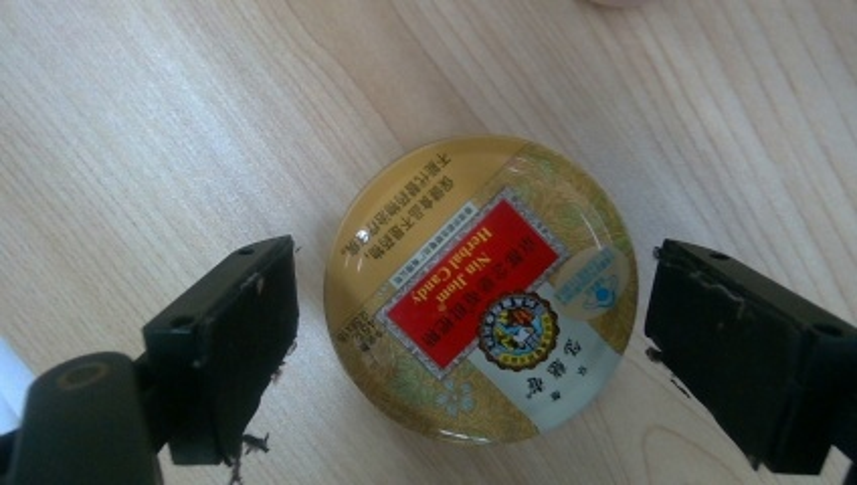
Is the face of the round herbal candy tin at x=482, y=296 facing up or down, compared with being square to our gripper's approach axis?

up

